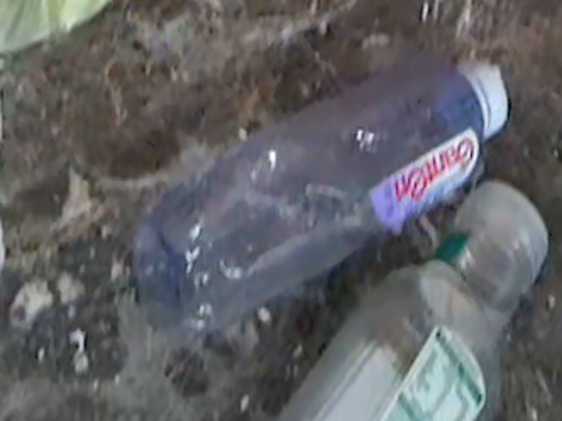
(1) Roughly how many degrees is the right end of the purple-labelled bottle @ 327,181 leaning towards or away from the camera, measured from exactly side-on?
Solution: away from the camera by 29°
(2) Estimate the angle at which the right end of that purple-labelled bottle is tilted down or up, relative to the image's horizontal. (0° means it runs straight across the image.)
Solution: up by 31°
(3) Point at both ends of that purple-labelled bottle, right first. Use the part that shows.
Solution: 500,77 and 139,294
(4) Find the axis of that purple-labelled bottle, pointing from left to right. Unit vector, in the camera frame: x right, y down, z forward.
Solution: (0.81, -0.39, 0.45)
